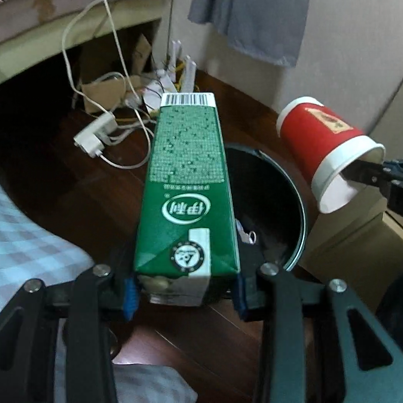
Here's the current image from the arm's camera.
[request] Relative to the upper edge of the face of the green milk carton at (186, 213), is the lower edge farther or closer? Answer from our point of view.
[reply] closer
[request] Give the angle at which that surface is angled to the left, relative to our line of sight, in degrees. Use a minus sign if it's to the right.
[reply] 0
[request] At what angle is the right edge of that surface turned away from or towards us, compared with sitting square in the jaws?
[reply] towards by 2°
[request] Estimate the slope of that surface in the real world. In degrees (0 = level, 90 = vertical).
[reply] 9°
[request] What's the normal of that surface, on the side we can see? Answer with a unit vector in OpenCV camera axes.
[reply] (0.04, -0.56, -0.83)
